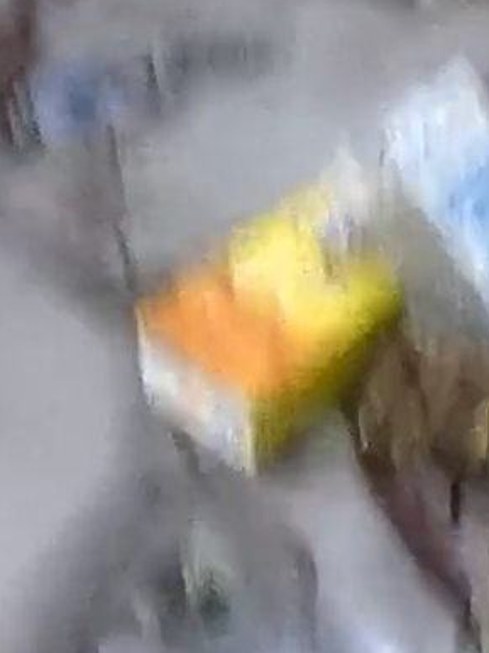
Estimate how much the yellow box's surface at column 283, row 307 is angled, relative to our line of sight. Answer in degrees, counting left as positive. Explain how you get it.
Normal (right, down, forward): [0.00, -0.70, -0.72]
Result: -2
